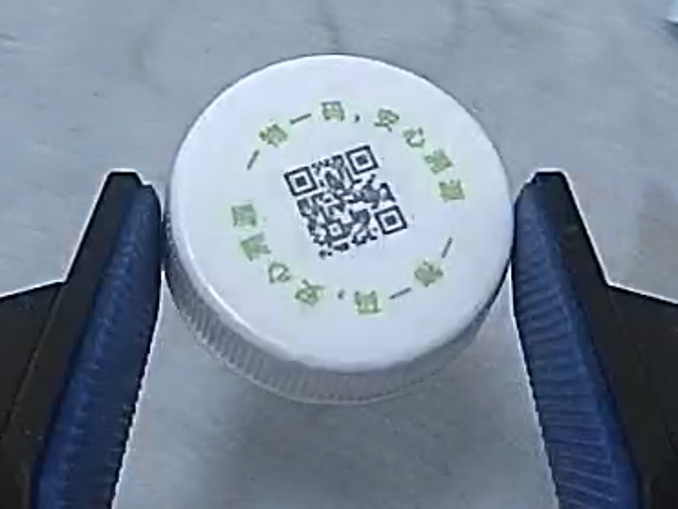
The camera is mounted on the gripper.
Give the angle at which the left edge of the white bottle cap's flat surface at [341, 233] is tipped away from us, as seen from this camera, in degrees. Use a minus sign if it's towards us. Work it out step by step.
Normal (right, down, forward): [0.10, -0.28, -0.96]
Result: -6

